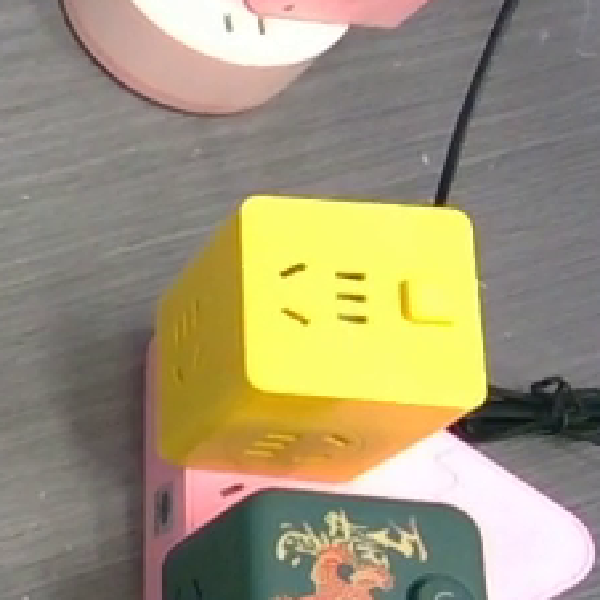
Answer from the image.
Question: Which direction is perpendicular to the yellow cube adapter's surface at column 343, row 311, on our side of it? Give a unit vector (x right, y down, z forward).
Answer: [0.41, -0.45, -0.79]

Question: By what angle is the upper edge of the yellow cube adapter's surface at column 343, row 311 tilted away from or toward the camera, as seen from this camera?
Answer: Away by 29°.

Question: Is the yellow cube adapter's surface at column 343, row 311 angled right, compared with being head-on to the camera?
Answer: Yep.

